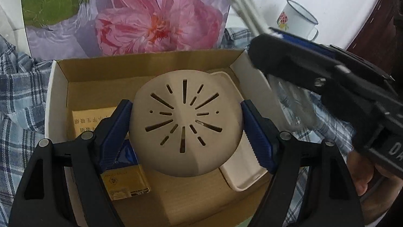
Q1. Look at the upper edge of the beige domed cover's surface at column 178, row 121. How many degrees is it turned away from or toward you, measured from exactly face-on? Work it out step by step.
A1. Normal (right, down, forward): [0.02, -0.45, -0.89]
Result: 24 degrees away from me

